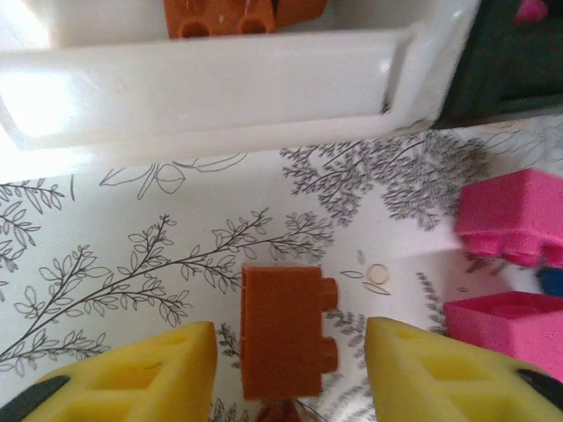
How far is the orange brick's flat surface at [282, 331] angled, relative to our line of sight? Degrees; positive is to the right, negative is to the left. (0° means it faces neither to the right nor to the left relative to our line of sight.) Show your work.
Normal (right, down, forward): x=0.10, y=-0.07, z=-0.99
Result: 6
